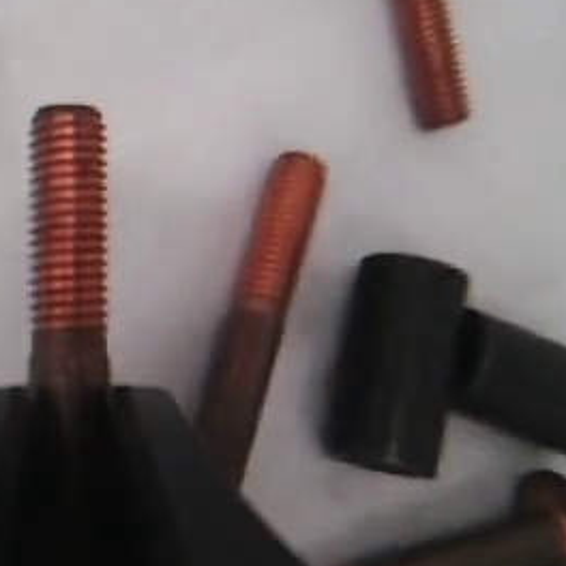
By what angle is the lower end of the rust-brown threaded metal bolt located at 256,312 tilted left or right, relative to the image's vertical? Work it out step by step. Ends: lower 211,475; upper 301,153
Result: 16° left
